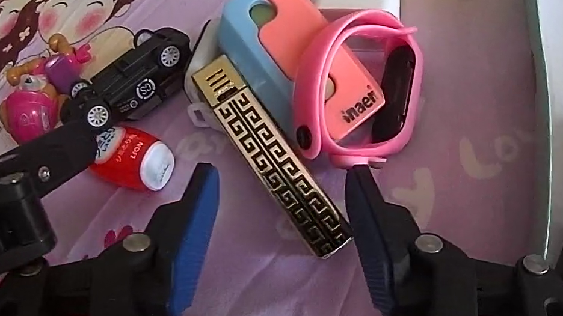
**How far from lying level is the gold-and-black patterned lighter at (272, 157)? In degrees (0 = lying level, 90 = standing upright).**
20 deg

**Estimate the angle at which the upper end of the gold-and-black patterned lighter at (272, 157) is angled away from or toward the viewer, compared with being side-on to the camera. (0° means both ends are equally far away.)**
8 deg away

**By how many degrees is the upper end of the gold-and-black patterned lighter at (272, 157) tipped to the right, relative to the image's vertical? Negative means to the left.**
-36

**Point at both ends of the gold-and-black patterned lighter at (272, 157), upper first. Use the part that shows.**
(206, 65) and (340, 247)

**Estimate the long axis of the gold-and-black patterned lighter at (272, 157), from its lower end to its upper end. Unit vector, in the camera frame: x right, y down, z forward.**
[-0.59, -0.80, 0.11]

